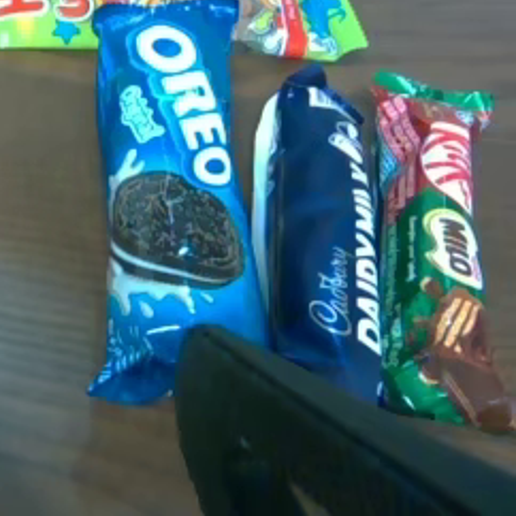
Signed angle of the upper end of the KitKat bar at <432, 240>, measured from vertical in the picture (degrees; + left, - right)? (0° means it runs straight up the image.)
2
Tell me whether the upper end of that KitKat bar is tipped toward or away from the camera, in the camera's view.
Away from the camera
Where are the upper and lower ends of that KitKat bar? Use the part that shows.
<428, 70> and <438, 420>
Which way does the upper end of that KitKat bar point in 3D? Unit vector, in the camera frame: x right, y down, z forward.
x=0.14, y=-0.81, z=0.57
